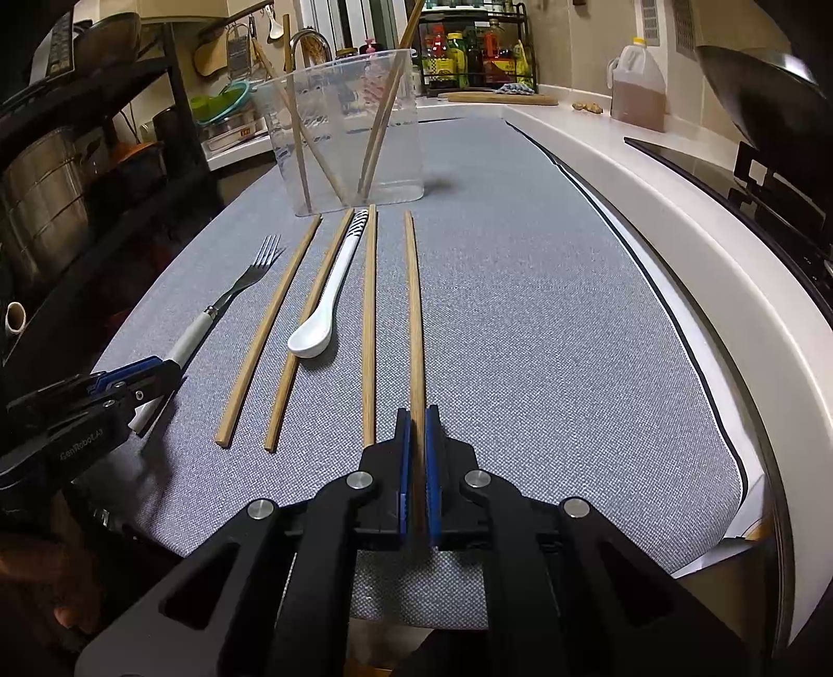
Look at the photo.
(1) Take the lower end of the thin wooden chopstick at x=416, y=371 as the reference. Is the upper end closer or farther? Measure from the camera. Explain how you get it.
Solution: Ends: upper x=411, y=210; lower x=422, y=530
Axis, lower to upper (right, down, forward): x=-0.03, y=-0.72, z=0.69
Result: farther
